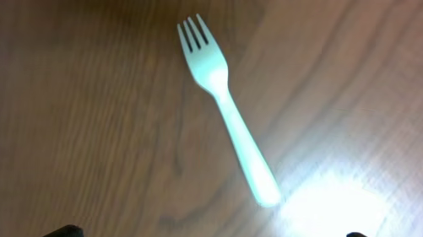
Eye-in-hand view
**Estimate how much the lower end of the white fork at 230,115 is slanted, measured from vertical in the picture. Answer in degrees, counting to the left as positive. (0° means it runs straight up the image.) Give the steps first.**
Ends: lower 272,205; upper 186,19
Result: -25

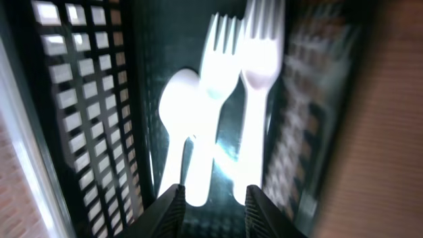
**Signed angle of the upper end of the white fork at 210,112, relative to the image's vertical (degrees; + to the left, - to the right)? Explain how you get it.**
Ends: upper 227,15; lower 194,206
Result: -10

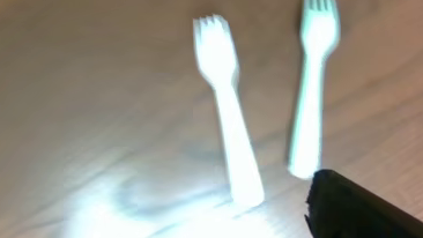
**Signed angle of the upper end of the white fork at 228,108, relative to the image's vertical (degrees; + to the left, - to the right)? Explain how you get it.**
Ends: upper 206,17; lower 252,207
Result: 14

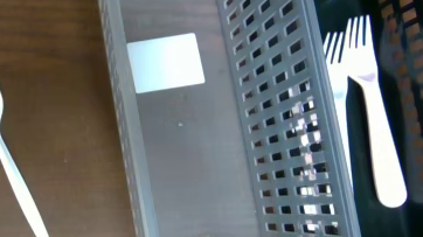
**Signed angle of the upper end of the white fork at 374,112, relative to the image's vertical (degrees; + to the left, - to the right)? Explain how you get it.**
Ends: upper 352,18; lower 396,207
Result: 13

